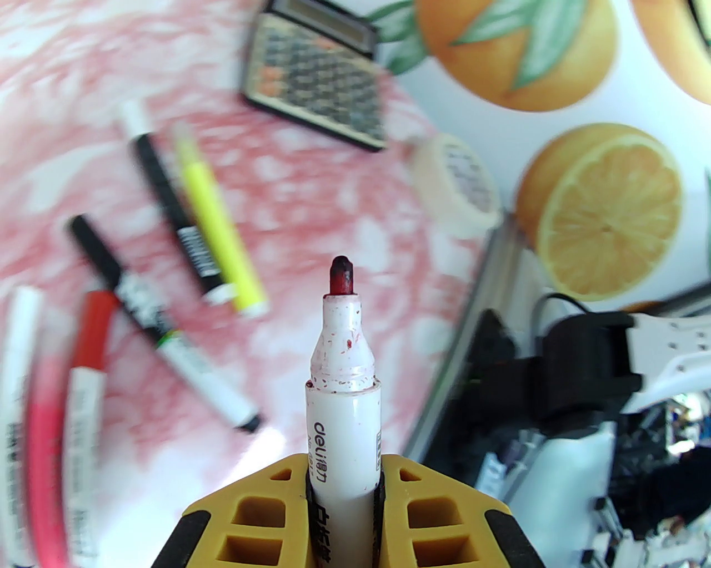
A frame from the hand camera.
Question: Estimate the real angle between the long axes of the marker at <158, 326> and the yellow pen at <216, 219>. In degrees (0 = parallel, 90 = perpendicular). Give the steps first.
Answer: Ends: lower <256, 429>; upper <75, 215>
Axis, upper to lower (right, down, forward): [0.63, 0.75, 0.20]
Other ends: upper <177, 124>; lower <260, 315>
Other axis, lower to upper: [-0.46, -0.89, 0.01]
Result: 18°

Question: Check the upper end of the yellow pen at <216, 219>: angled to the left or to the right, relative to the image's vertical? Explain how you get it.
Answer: Ends: upper <177, 124>; lower <260, 315>
Result: Left

